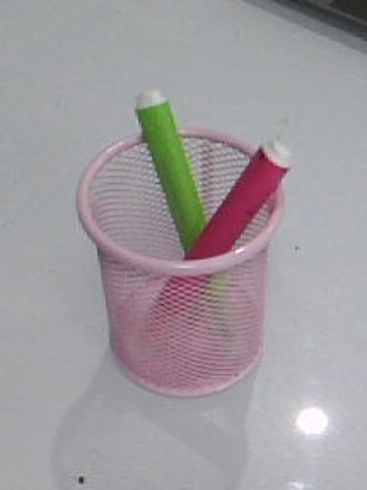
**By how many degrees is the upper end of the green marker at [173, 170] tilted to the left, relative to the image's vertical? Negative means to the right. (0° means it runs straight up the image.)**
19

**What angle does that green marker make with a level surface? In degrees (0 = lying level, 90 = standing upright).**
58°

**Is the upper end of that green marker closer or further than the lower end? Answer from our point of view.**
closer

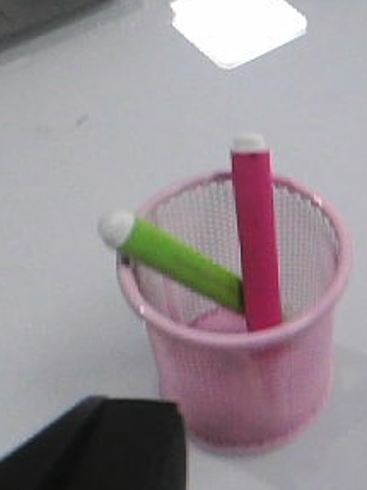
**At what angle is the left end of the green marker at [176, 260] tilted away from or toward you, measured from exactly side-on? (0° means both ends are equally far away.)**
44° toward me

